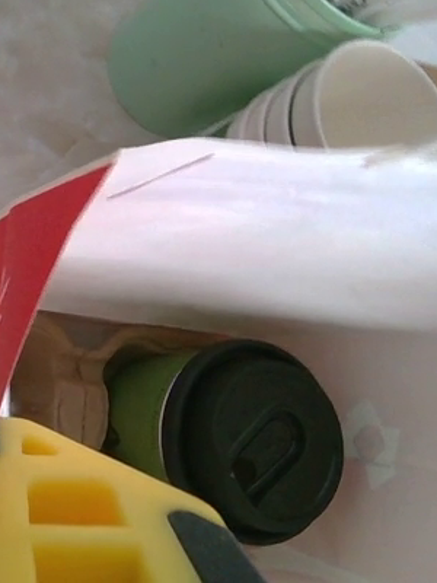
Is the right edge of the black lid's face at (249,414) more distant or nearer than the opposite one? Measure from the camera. more distant
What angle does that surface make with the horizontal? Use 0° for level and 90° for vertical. 21 deg
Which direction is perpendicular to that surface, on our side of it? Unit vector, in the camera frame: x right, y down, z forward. x=0.32, y=-0.05, z=-0.95
